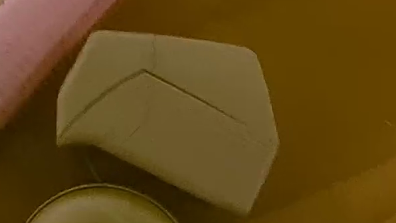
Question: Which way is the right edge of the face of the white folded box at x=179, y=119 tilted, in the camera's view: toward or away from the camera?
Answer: away

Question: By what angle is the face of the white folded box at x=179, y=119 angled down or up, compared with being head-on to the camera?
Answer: up by 8 deg

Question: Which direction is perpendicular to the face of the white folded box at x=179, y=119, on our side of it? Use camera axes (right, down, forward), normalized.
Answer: x=0.24, y=-0.16, z=-0.96

